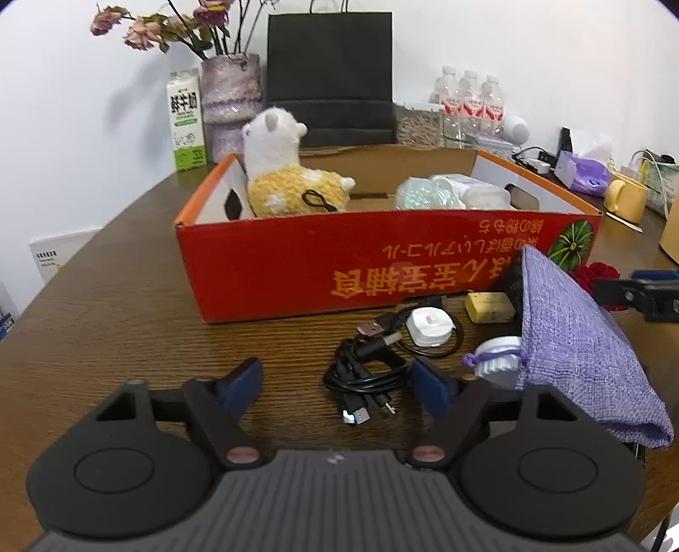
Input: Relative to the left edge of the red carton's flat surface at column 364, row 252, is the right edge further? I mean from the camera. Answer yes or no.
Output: Yes.
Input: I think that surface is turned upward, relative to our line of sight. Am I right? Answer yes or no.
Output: No.
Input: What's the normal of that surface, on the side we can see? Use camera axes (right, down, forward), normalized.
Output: x=0.16, y=0.58, z=-0.80
